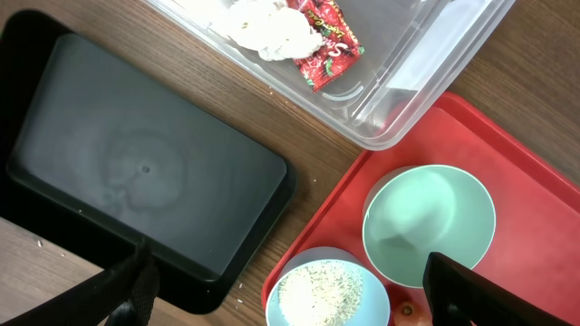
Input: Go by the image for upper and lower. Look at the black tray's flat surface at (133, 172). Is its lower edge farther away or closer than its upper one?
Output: farther away
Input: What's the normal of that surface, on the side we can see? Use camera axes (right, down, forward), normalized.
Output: (0.00, 0.21, -0.98)
